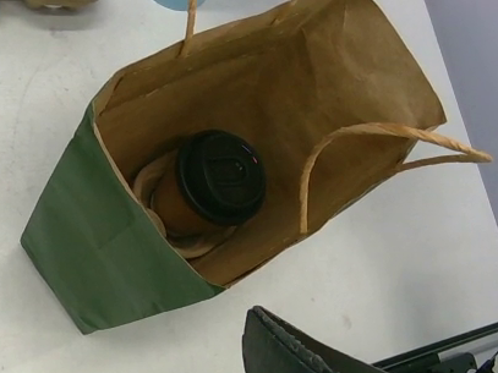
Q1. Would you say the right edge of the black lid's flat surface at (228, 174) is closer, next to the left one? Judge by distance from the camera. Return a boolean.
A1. false

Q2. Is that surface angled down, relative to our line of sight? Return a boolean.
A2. false

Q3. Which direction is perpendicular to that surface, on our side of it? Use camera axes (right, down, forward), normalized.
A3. x=0.54, y=-0.32, z=-0.78

